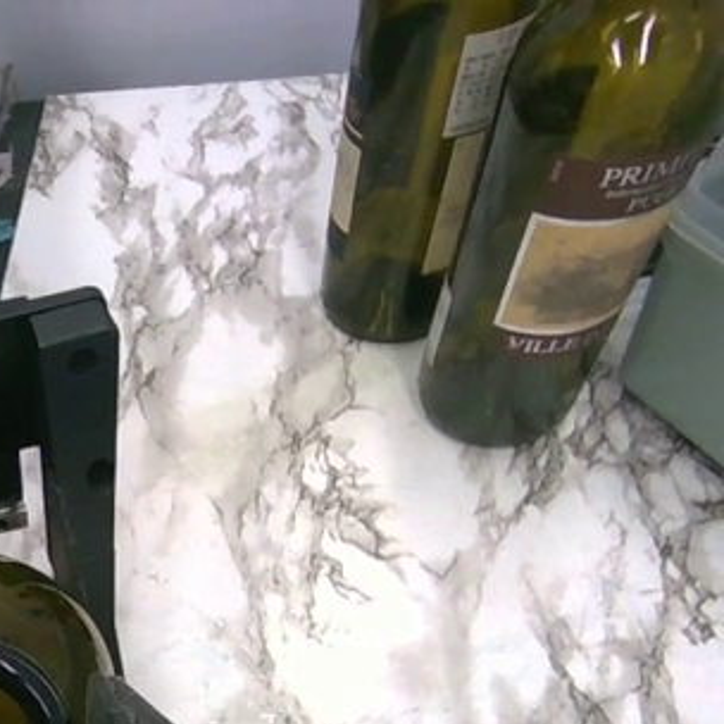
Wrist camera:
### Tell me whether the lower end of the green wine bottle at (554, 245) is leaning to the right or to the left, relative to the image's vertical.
Left.

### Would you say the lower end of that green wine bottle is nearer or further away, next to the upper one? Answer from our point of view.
Further away.

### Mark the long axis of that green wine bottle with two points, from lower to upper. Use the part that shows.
(484, 446) and (642, 1)

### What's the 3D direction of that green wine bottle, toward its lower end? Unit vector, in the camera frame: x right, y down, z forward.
x=-0.09, y=0.71, z=0.70

